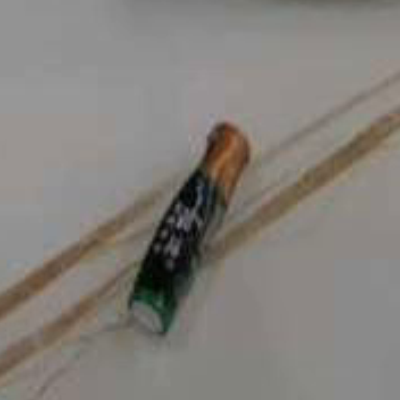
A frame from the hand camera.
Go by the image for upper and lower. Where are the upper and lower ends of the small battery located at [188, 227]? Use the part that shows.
[238, 130] and [139, 322]

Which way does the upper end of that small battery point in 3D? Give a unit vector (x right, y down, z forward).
(0.47, -0.69, 0.56)

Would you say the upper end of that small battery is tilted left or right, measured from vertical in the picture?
right

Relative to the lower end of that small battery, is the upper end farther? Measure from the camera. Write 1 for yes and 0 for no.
1

